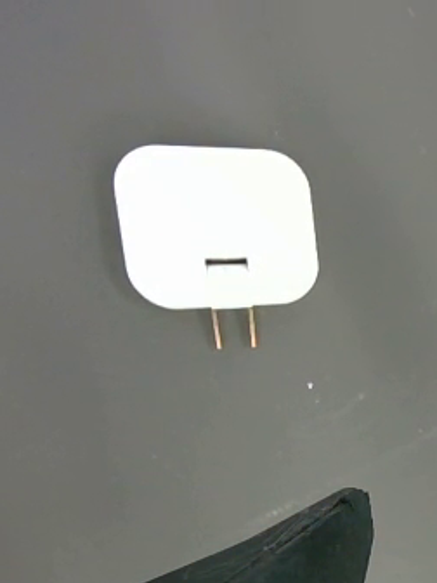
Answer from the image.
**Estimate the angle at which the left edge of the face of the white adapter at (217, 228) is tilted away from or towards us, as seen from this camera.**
1 deg towards us.

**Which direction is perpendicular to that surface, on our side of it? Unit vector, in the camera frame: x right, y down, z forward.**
x=0.01, y=-0.01, z=-1.00

